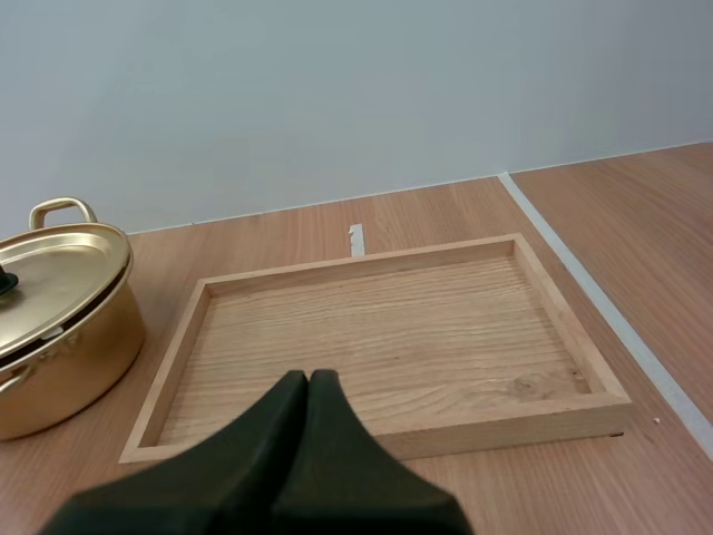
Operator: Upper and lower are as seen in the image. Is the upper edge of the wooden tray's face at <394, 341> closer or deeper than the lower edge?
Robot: Deeper.
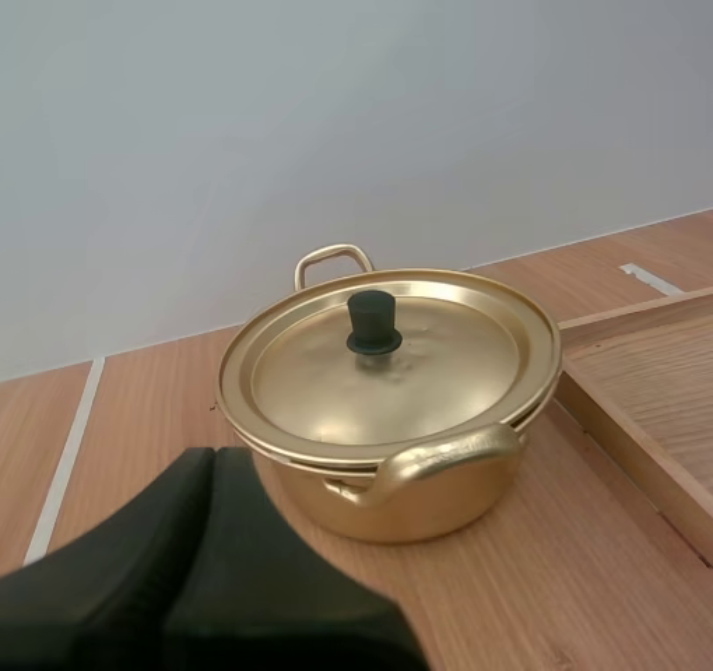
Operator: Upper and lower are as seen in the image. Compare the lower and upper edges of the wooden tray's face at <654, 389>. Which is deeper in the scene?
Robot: The upper edge.
